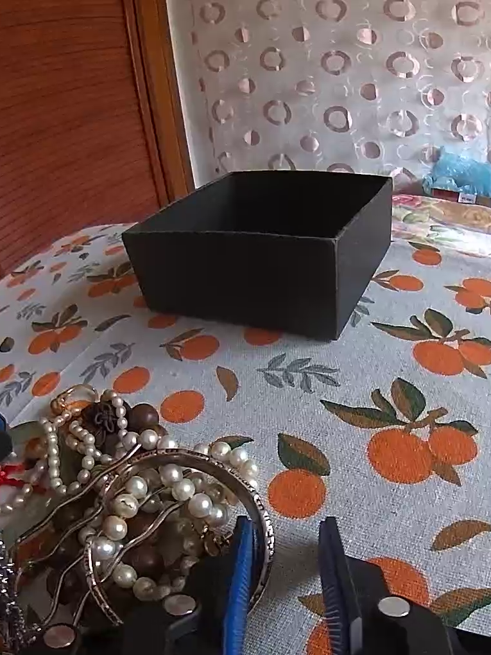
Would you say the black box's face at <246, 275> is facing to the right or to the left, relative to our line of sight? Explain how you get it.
Normal (right, down, forward): x=-0.46, y=0.57, z=-0.68
Result: to the left
